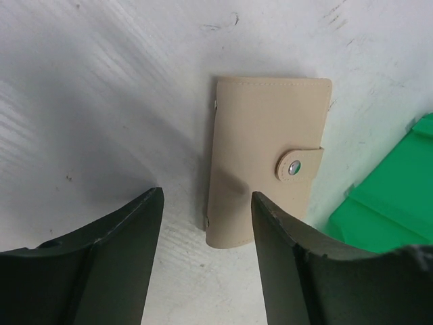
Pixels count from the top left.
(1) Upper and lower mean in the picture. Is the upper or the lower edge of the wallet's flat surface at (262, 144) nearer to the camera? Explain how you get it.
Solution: Normal (right, down, forward): [0.40, 0.34, -0.85]
Result: the upper edge
